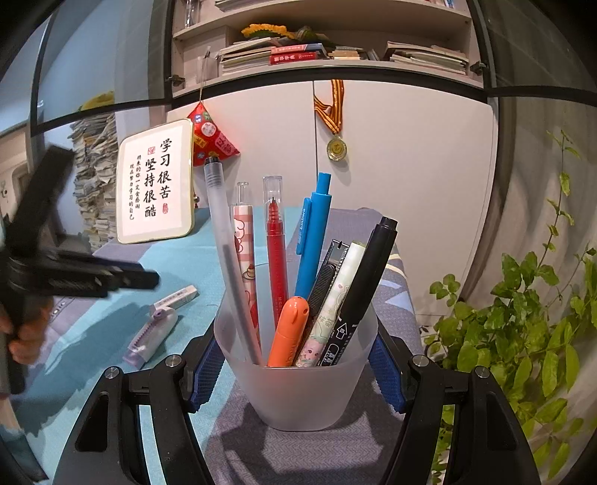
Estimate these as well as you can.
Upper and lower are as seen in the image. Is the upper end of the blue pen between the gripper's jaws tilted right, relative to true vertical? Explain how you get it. Ends: upper (321, 172); lower (303, 298)
Axis, lower to upper (right, down, forward): [0.13, -0.96, -0.25]
Up: [-0.05, -0.88, -0.47]
Result: Yep.
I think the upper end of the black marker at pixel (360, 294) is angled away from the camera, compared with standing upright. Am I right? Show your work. Ends: upper (390, 218); lower (324, 368)
Axis, lower to upper (right, down, forward): [0.30, -0.93, -0.22]
Up: [-0.05, -0.88, -0.47]
Result: Yep.
